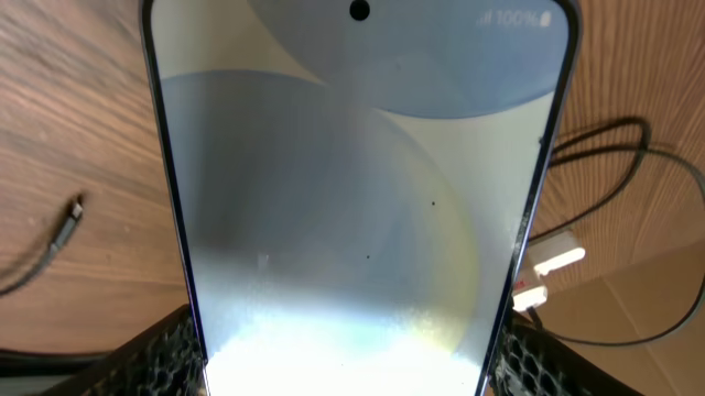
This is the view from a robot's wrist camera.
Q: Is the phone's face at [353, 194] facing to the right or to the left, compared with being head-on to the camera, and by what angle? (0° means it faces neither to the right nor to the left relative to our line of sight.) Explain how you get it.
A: Normal (right, down, forward): x=-0.02, y=0.37, z=-0.93
Result: Left by 1°.
